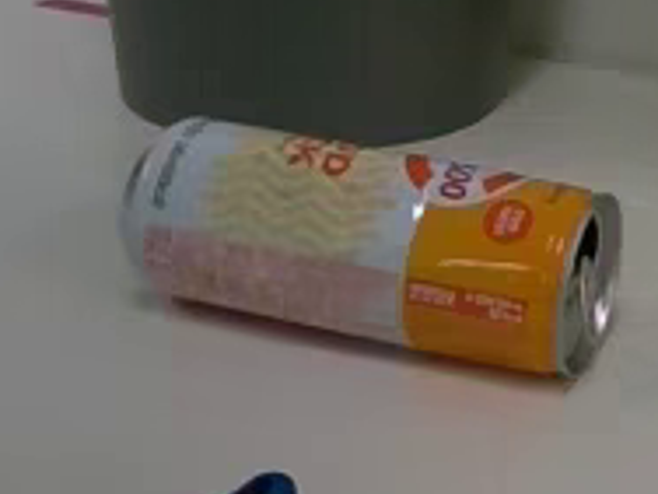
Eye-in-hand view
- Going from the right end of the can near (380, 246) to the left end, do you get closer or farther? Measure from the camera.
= Farther
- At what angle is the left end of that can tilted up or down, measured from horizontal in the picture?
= Up by 12 degrees
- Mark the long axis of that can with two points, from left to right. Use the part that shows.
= (125, 193) and (615, 295)
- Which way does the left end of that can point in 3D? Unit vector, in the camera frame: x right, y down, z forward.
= x=-0.88, y=-0.20, z=0.44
